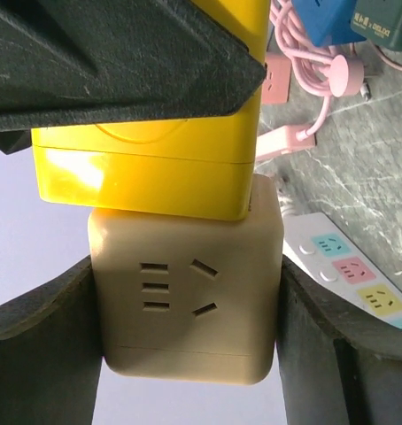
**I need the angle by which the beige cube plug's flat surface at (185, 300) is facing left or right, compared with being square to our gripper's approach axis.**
left by 3 degrees

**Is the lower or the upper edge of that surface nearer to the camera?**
upper

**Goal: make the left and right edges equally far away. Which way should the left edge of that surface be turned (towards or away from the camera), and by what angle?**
turn it towards the camera by 8 degrees

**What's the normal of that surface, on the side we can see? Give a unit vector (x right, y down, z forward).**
x=-0.08, y=0.38, z=-0.92

